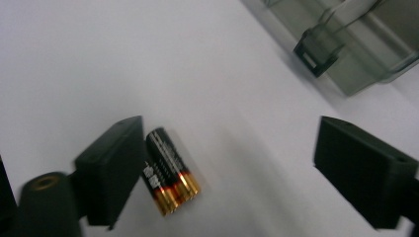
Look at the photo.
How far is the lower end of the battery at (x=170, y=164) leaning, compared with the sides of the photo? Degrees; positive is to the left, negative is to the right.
-34

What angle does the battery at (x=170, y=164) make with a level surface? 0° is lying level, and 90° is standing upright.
2°

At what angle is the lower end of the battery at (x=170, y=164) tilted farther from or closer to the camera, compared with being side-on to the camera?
closer by 7°

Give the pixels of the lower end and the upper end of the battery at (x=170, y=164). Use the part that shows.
(x=192, y=197) and (x=149, y=132)

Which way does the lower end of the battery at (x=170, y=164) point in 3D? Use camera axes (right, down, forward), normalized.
[0.58, 0.79, -0.19]

